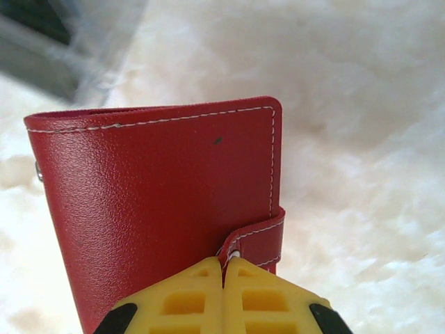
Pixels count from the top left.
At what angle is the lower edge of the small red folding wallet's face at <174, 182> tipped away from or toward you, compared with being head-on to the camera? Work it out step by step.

Normal (right, down, forward): [0.39, 0.28, -0.88]
Result: 20° away from me.

